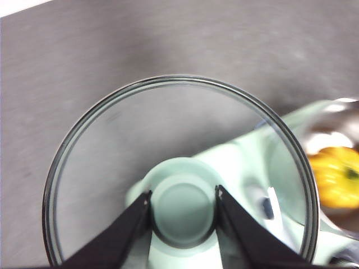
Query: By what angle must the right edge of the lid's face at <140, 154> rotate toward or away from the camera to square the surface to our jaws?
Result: turn it 3 deg toward the camera
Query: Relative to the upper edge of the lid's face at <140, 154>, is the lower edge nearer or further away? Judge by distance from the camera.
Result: nearer
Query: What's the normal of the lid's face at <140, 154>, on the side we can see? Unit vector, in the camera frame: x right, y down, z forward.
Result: [0.03, -0.23, -0.97]
